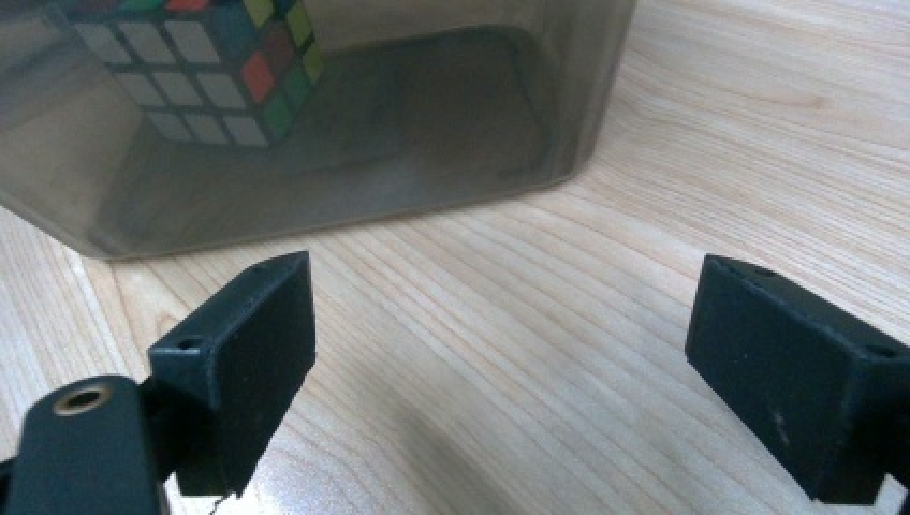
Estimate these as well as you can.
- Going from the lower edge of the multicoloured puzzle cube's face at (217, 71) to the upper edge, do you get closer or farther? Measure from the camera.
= Closer.
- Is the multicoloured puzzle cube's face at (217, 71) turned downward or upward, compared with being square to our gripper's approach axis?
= Down.
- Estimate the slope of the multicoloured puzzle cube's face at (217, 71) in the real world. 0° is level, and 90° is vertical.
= 85 degrees.
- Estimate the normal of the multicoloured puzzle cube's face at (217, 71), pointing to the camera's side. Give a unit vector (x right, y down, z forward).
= (0.13, 0.83, -0.54)
